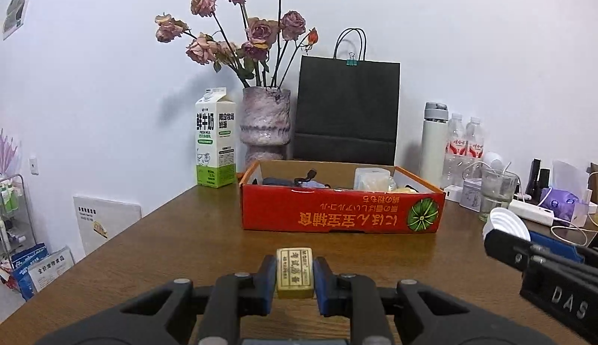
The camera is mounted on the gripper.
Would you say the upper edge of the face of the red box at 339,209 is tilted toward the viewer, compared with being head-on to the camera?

yes

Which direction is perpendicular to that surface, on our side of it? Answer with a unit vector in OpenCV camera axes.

x=0.03, y=0.26, z=-0.96

